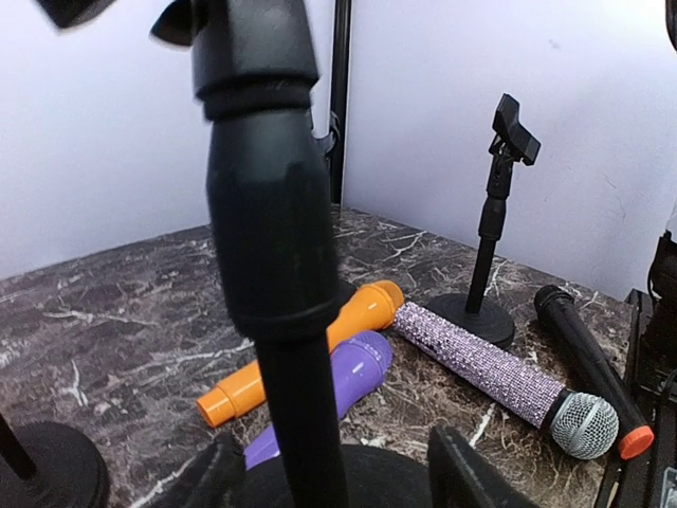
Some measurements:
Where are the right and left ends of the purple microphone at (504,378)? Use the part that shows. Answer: (611,446) and (398,309)
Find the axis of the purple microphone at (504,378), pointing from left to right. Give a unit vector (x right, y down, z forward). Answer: (0.54, 0.32, -0.78)
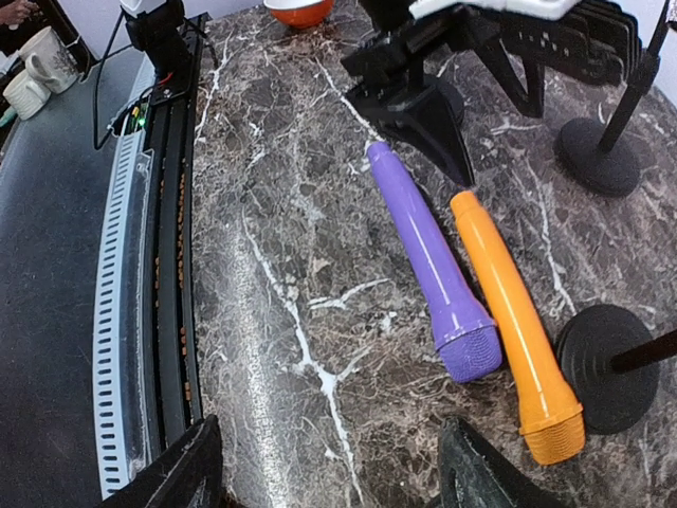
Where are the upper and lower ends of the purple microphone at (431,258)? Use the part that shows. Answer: (375,143) and (481,377)
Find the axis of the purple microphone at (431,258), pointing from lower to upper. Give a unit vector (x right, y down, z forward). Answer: (-0.25, -0.81, 0.53)
